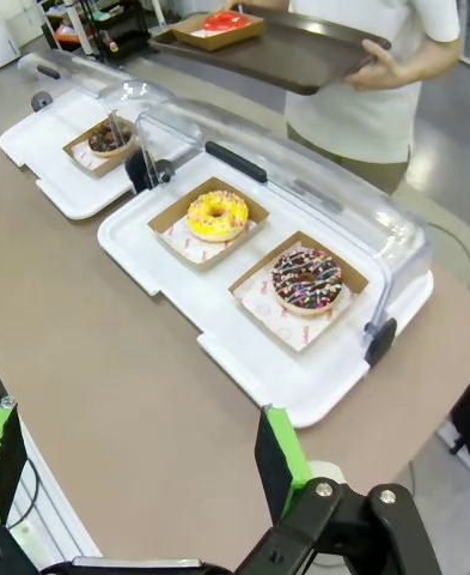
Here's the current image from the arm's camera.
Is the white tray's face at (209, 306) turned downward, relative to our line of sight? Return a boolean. False
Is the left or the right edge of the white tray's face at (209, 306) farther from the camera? Left.
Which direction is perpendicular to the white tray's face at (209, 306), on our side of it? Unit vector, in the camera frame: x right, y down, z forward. (-0.13, -0.51, -0.85)
